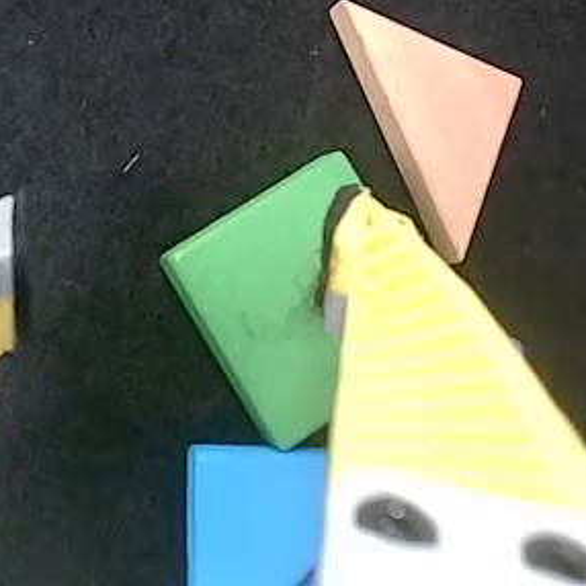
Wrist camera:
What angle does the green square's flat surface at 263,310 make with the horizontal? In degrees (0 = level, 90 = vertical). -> 2°
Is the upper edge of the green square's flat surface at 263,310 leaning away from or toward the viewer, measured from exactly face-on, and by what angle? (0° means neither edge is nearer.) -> 3° toward
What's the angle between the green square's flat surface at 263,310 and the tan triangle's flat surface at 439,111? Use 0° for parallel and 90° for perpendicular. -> 2°
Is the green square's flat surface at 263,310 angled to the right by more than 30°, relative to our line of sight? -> no
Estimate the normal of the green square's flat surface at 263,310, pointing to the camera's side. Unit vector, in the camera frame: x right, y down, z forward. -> (0.26, 0.03, -0.96)
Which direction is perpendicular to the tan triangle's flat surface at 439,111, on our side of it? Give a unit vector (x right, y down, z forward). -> (0.30, 0.01, -0.95)
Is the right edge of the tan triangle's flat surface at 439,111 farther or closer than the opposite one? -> farther
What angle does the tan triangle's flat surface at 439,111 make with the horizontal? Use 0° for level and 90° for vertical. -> 0°
